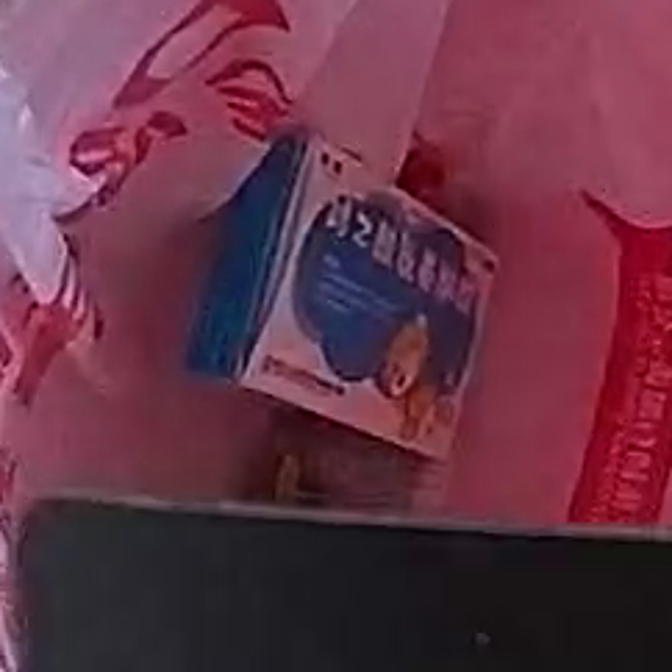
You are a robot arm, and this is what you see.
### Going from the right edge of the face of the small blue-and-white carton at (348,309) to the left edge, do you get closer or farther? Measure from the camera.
Closer

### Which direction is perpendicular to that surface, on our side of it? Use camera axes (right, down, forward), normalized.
[0.78, 0.20, -0.59]

